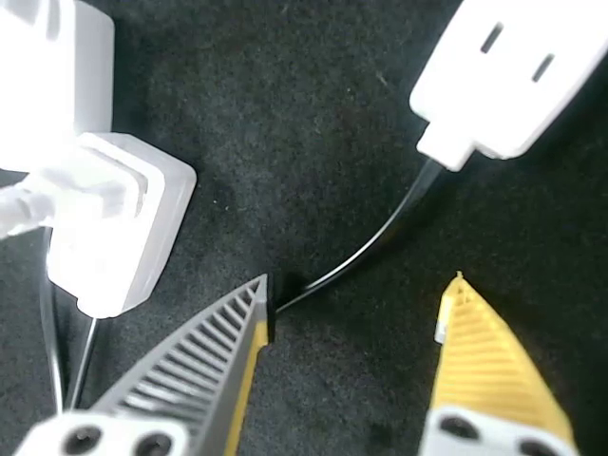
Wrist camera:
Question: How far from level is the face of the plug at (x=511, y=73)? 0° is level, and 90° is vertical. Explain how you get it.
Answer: Normal (right, down, forward): [-0.36, 0.15, -0.92]
Up: [-0.24, 0.15, -0.96]
Result: 7 degrees

